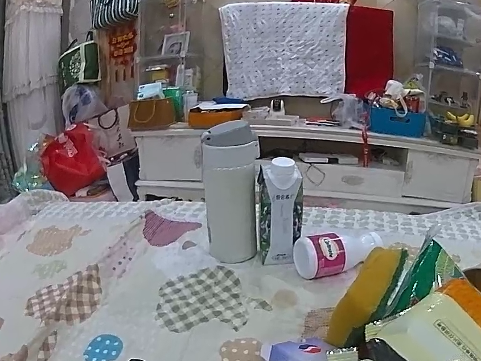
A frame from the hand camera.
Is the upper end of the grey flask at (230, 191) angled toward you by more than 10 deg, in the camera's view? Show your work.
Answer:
Ends: upper (228, 120); lower (233, 263)
Axis, lower to upper (right, down, forward): (-0.03, -0.96, -0.27)
Result: Yes
